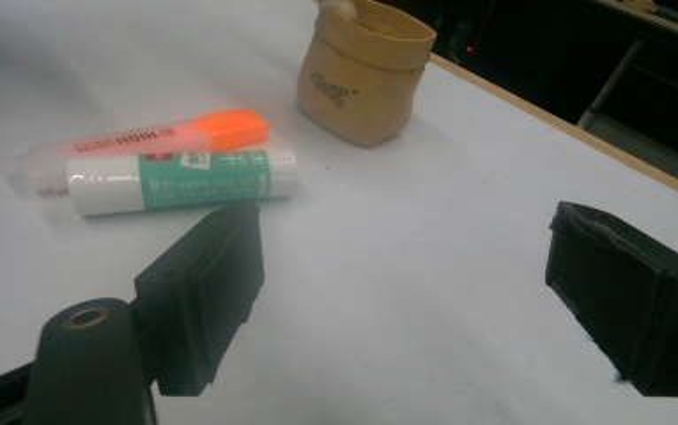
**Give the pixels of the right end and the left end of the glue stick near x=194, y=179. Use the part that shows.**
x=296, y=174 and x=68, y=186

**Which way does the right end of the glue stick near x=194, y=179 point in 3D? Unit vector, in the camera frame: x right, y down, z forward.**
x=0.92, y=-0.10, z=0.39

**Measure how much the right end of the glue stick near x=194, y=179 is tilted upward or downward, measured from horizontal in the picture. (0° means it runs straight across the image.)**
up by 3°

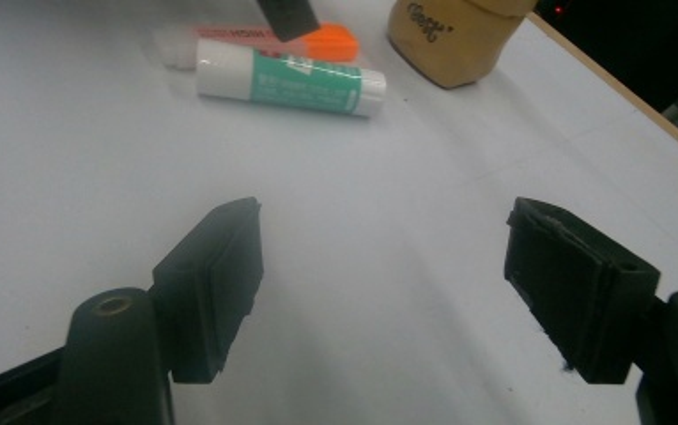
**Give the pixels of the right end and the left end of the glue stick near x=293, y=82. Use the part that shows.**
x=383, y=96 and x=196, y=66

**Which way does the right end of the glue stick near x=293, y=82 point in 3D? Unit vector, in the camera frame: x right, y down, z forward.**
x=0.95, y=0.05, z=0.31

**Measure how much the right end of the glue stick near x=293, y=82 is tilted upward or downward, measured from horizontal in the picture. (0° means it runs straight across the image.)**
down by 9°

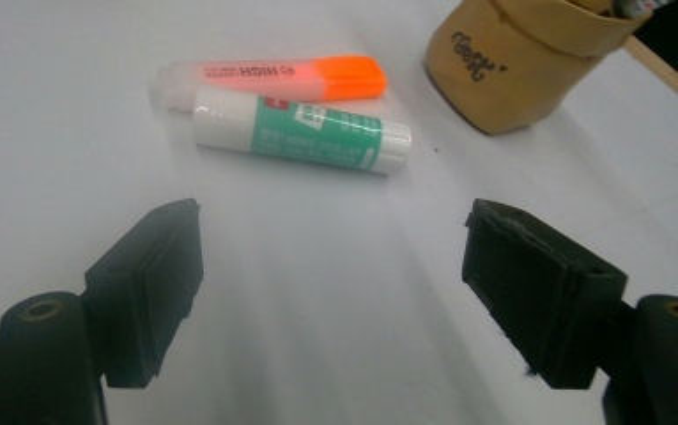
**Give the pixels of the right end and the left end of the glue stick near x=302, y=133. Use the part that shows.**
x=408, y=152 and x=193, y=113

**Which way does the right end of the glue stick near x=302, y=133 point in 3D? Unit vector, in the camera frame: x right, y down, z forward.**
x=0.96, y=0.14, z=0.25

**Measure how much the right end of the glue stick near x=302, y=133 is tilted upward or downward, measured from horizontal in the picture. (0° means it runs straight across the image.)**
down by 10°

